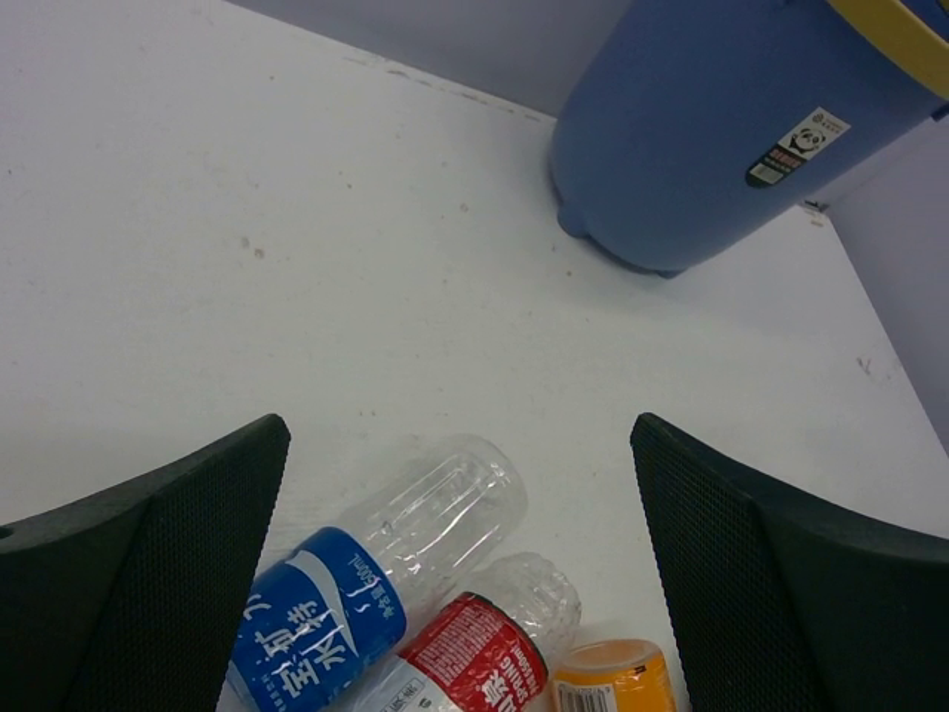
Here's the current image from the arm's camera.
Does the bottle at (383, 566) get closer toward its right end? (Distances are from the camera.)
no
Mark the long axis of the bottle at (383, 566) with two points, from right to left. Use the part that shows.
(506, 458) and (236, 694)
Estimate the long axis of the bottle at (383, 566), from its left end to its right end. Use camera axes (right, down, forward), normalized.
(0.60, -0.37, 0.71)
